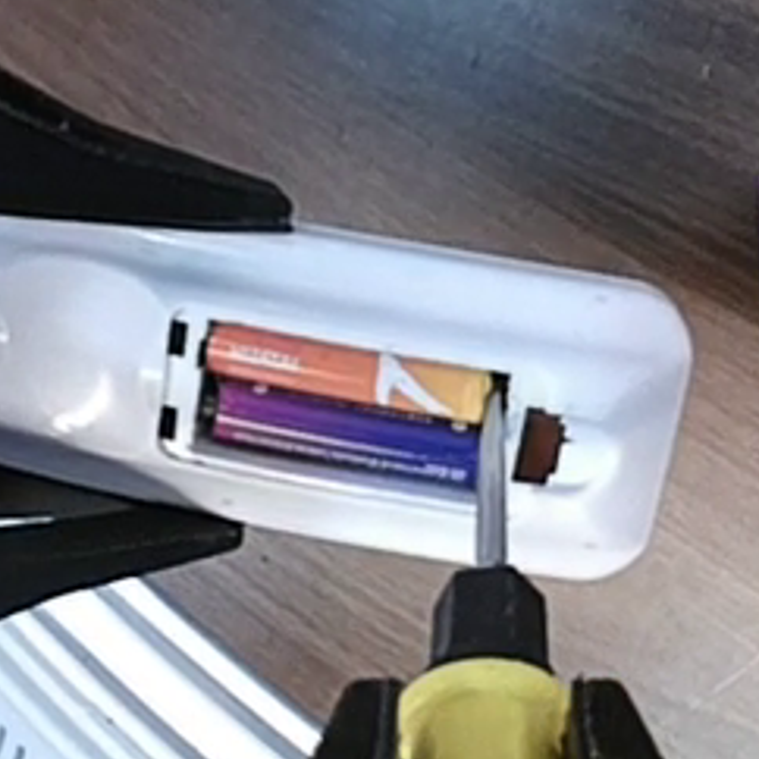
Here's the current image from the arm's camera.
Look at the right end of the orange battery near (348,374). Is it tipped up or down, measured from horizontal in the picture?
Down
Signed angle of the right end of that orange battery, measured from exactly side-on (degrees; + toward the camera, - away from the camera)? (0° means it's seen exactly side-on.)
0
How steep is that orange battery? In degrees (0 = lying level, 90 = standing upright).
29°
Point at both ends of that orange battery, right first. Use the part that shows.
(491,400) and (206,346)
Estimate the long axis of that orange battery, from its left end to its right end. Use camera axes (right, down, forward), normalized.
[0.98, 0.18, 0.03]
